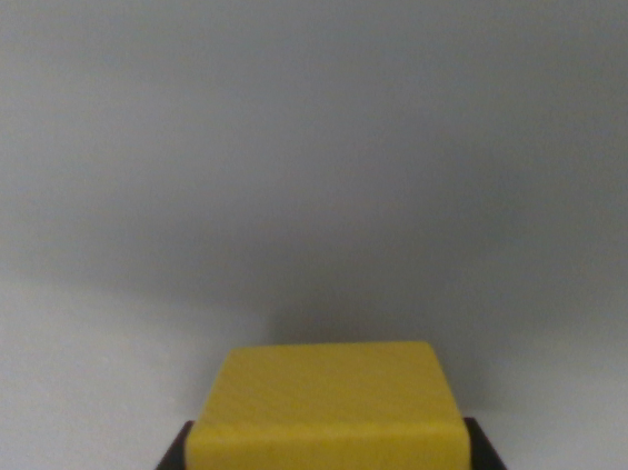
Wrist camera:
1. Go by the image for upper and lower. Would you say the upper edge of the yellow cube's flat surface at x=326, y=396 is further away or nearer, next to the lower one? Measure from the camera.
further away
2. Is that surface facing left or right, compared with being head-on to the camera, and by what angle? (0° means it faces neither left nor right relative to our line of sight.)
left by 3 degrees
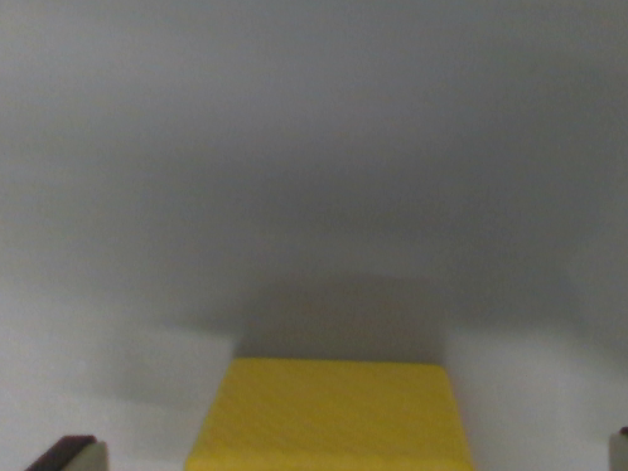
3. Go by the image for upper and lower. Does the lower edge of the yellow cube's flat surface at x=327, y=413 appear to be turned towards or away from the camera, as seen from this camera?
towards
